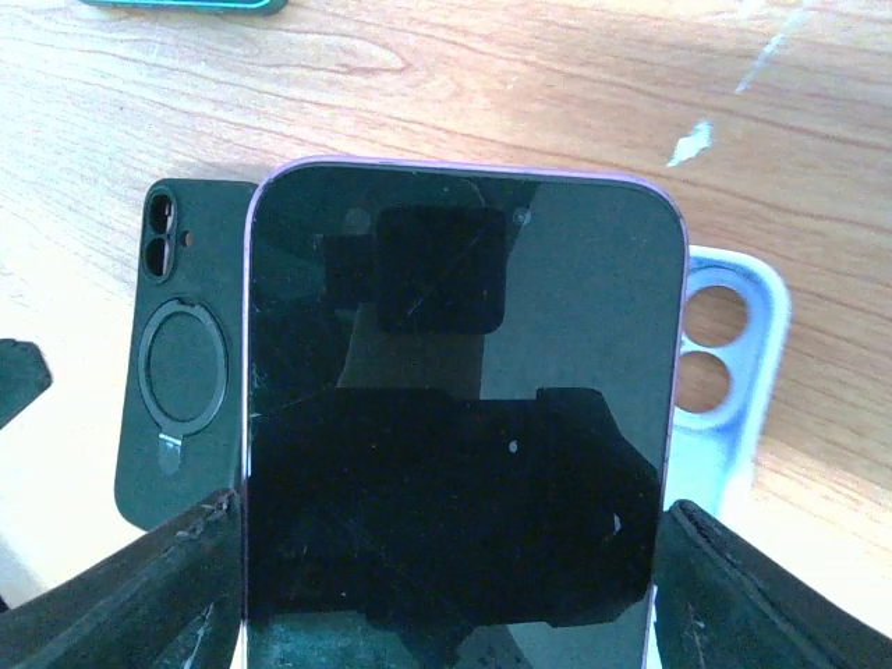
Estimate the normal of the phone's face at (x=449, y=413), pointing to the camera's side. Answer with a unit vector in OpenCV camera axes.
x=0.04, y=0.07, z=-1.00
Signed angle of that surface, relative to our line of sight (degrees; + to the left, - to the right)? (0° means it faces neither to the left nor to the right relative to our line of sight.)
-3
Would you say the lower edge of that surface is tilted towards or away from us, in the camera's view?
away from us
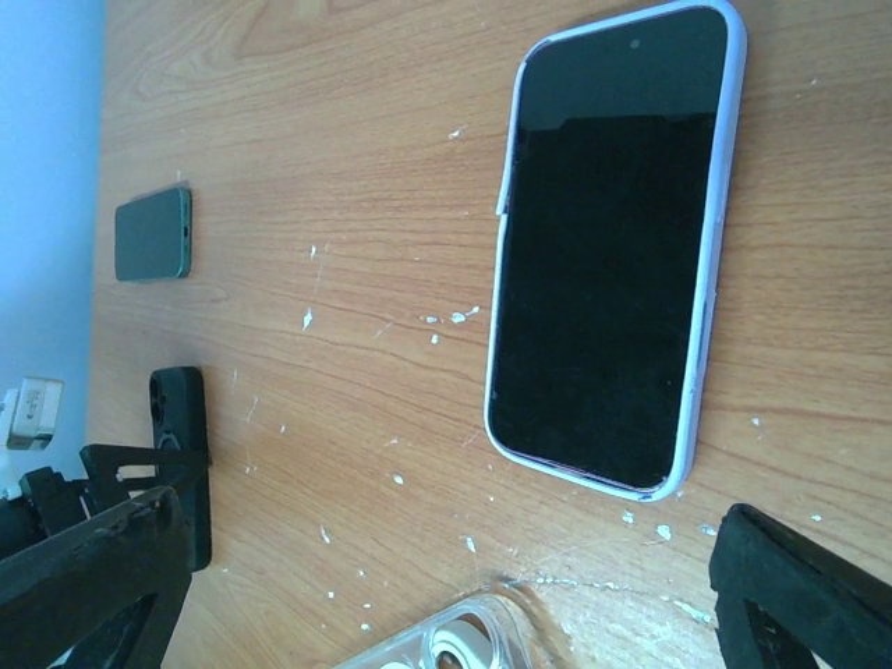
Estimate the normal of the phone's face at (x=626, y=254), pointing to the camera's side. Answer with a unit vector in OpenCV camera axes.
x=-0.67, y=0.00, z=-0.74
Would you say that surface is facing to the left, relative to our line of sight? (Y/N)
Y
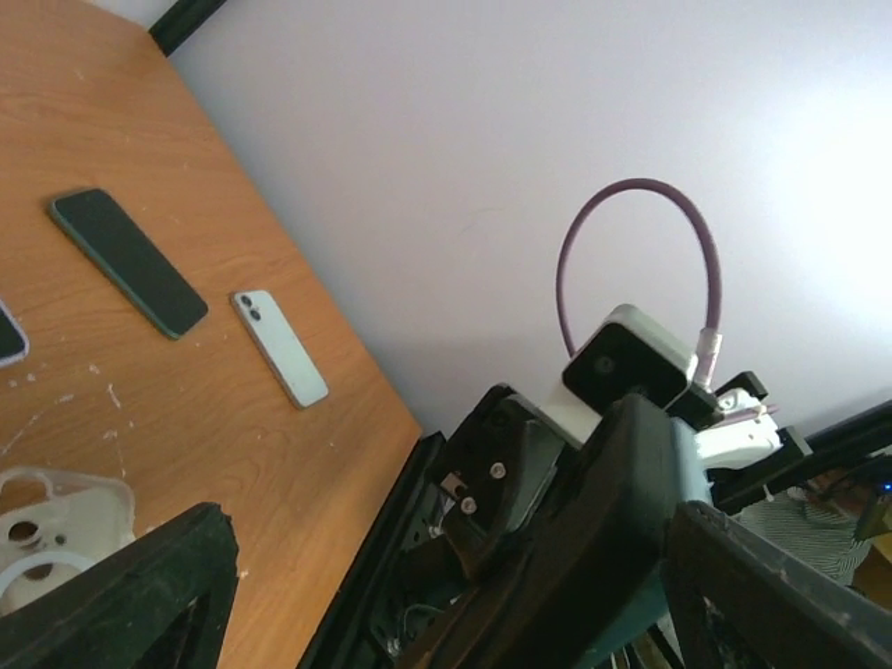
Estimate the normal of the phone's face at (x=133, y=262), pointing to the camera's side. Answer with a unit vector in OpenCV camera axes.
x=0.82, y=-0.49, z=-0.29
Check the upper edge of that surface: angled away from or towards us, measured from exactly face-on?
away from us
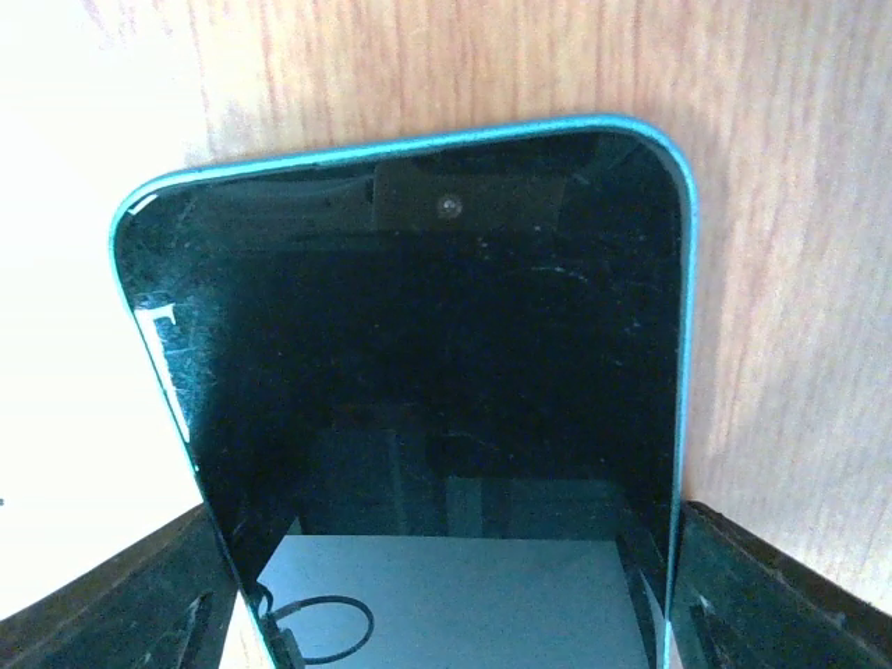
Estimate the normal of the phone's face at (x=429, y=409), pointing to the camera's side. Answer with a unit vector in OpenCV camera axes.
x=-0.01, y=0.42, z=-0.91
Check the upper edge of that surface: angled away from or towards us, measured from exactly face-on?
towards us
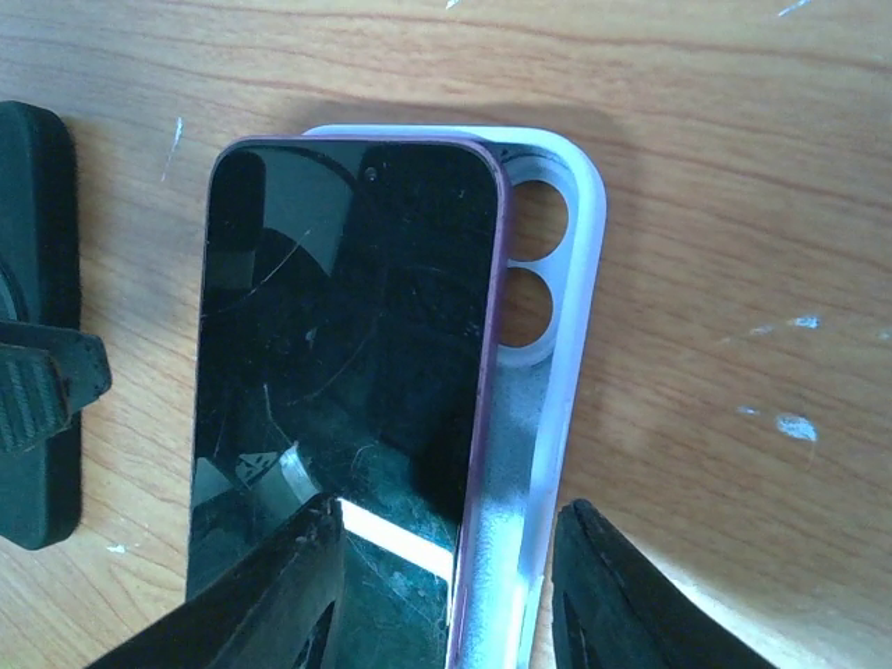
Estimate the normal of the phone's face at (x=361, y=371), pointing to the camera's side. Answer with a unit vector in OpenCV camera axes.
x=-0.41, y=0.07, z=-0.91
